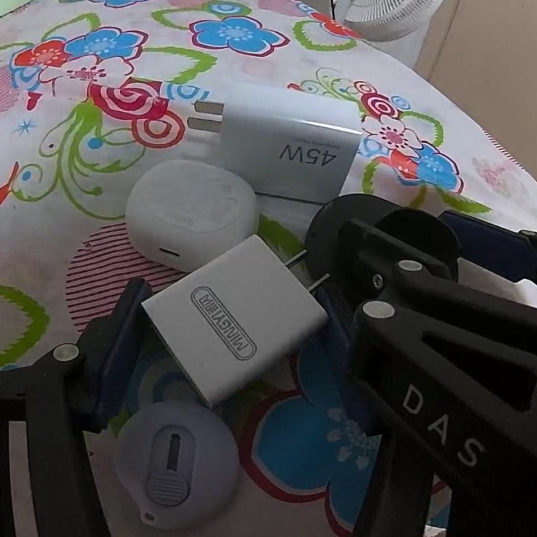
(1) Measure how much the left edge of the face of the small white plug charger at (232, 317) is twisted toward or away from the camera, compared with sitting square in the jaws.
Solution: Toward the camera by 1 degree.
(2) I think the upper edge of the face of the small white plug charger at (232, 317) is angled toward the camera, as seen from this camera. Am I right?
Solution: No.
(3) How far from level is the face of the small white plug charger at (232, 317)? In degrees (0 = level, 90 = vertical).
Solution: 3 degrees.
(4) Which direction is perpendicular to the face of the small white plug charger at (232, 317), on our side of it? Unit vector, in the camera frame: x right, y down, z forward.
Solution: [0.13, -0.41, -0.90]
